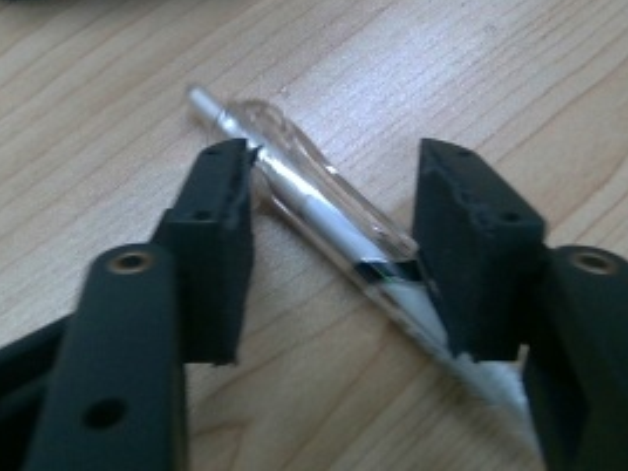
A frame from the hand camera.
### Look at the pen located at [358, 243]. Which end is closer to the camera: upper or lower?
lower

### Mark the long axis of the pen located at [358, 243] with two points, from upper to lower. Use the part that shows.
[210, 70] and [528, 441]

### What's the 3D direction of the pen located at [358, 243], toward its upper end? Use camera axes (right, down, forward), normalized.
x=-0.62, y=-0.75, z=0.21

